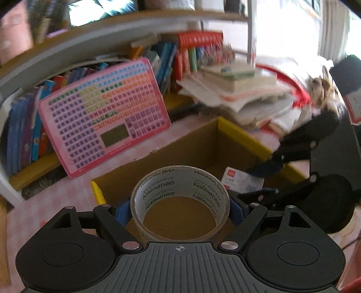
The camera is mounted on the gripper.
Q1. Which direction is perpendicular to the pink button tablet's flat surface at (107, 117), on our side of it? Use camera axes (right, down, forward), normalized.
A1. [0.51, 0.15, -0.85]

